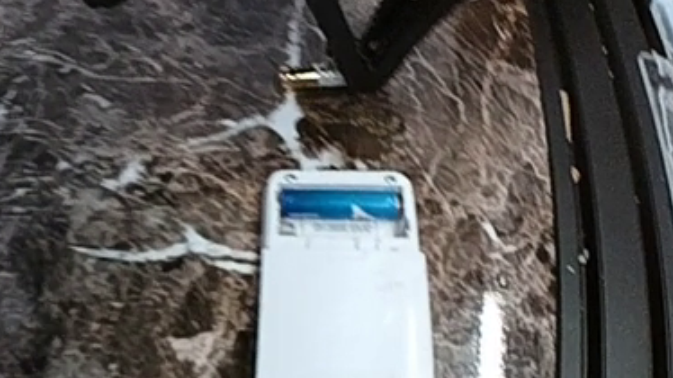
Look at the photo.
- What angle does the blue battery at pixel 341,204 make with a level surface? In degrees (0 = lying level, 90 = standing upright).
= 0 degrees.
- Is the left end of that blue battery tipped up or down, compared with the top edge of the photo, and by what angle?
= 0 degrees.
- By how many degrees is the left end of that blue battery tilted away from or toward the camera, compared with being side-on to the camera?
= 4 degrees toward the camera.
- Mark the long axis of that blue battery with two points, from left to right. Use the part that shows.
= 279,205 and 402,205
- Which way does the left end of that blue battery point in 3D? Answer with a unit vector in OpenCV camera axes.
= x=-1.00, y=0.01, z=-0.07
